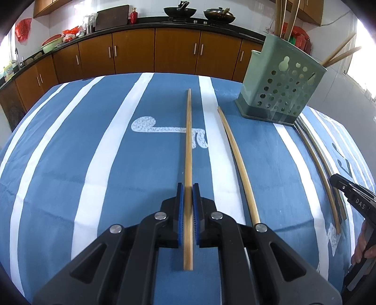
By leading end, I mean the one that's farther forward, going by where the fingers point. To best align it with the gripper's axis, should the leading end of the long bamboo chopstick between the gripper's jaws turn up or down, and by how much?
Turn it down by 35 degrees.
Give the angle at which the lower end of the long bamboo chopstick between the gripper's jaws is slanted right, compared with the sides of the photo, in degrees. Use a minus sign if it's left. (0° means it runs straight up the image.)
0
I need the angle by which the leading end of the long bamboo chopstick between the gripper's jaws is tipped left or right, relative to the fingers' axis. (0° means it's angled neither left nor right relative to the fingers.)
Right by 1 degree.
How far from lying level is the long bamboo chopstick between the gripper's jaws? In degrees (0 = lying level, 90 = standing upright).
1 degree.
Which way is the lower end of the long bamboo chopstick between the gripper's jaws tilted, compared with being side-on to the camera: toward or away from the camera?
Toward.
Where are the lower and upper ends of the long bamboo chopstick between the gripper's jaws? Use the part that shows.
(188,270) and (188,88)
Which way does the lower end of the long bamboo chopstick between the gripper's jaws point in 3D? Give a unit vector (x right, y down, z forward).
[0.00, 0.77, -0.64]
